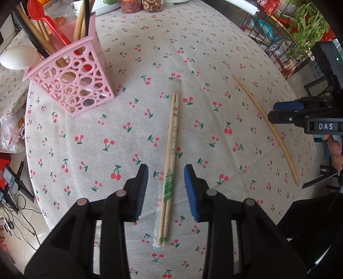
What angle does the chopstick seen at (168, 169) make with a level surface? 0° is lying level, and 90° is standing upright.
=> 0°
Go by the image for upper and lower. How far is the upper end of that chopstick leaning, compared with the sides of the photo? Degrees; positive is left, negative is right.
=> -6
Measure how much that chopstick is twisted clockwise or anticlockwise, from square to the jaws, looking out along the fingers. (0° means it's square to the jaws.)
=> 7° clockwise
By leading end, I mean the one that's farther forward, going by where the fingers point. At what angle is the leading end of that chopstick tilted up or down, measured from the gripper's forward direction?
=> 59° up
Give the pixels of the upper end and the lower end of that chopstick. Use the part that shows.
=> (175, 93) and (160, 245)
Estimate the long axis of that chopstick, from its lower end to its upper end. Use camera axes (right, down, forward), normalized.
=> x=0.09, y=-0.97, z=0.24
